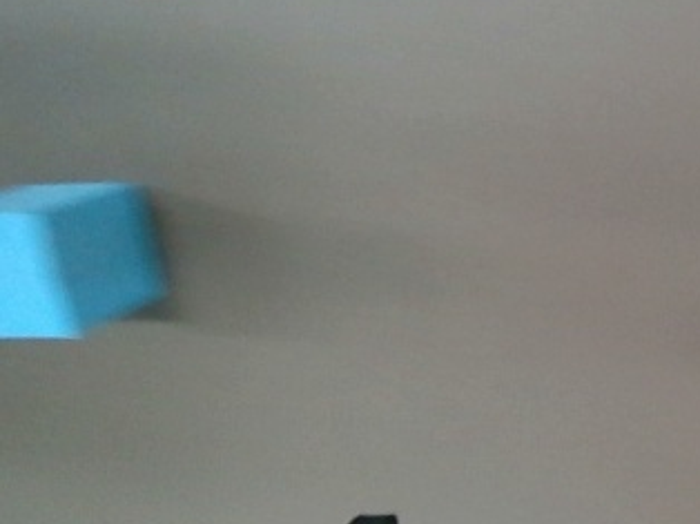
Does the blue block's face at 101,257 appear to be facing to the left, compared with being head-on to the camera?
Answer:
no
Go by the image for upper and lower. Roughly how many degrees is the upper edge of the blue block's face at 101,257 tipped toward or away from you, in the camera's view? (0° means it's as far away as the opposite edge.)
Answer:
0°
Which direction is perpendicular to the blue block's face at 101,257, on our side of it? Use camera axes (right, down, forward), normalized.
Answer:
[0.87, 0.00, -0.50]
